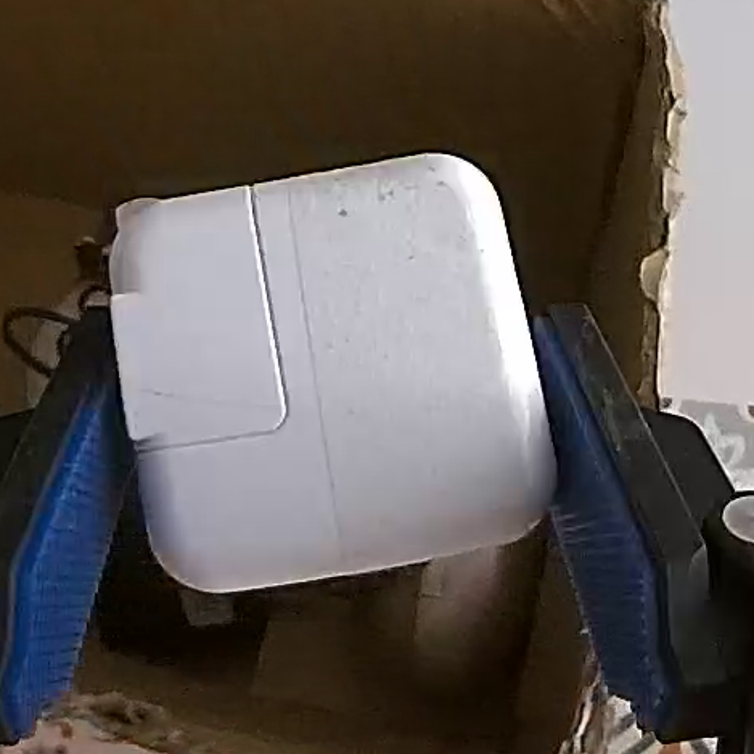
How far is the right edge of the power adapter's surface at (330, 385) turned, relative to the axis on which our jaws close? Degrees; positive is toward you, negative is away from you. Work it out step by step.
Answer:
Normal (right, down, forward): [0.01, -0.10, -0.99]
Line between the fingertips: [1.00, 0.00, 0.05]
Result: 2
